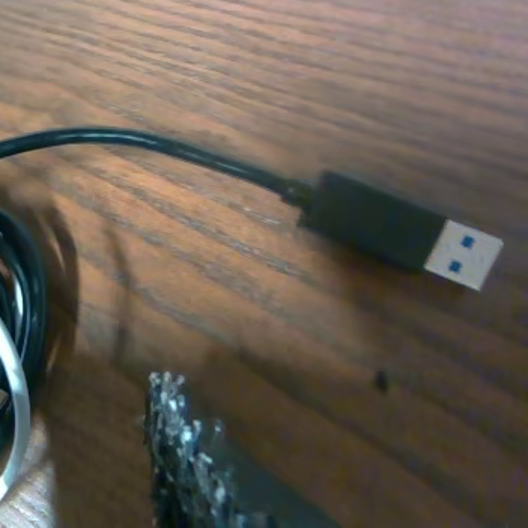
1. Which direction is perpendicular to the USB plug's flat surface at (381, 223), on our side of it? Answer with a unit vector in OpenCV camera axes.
[0.06, -0.30, -0.95]
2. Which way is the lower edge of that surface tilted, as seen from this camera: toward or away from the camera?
toward
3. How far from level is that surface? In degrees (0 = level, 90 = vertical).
6 degrees
